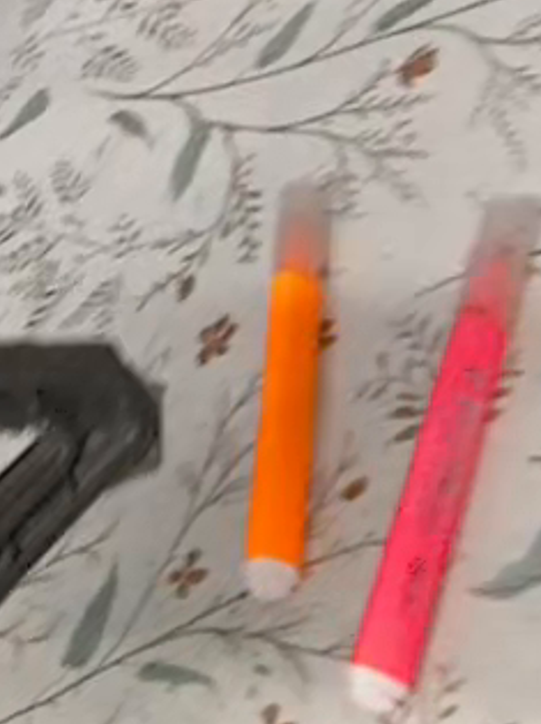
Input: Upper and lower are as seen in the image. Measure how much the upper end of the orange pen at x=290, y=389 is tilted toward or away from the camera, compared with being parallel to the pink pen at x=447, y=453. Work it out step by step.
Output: Ends: upper x=308, y=181; lower x=271, y=600
Axis, lower to upper (right, down, forward): [0.09, -0.79, 0.61]
Other ends: upper x=520, y=198; lower x=372, y=712
Other axis, lower to upper: [0.32, -0.84, 0.43]
Result: 12° away
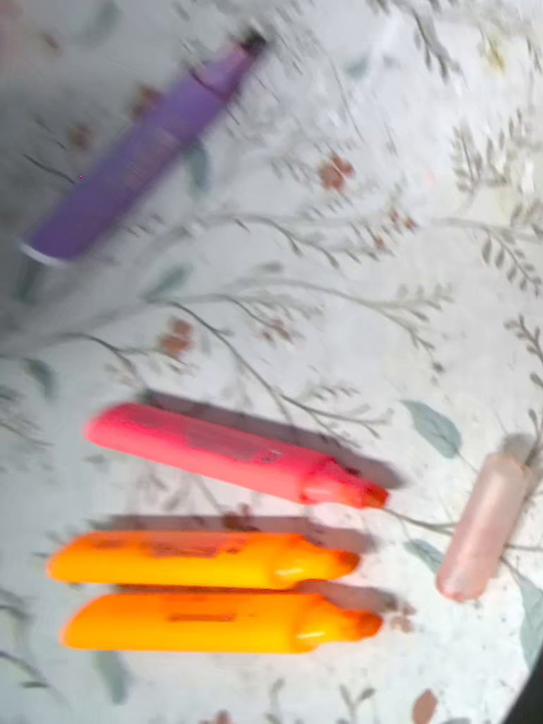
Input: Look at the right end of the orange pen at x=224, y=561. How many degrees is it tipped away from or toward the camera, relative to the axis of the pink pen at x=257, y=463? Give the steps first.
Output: Ends: right x=357, y=564; left x=51, y=557
Axis, left to right (right, down, forward): [0.66, -0.02, -0.75]
Other ends: right x=385, y=501; left x=95, y=415
Other axis, left to right: [0.63, 0.20, -0.75]
Result: 6° toward
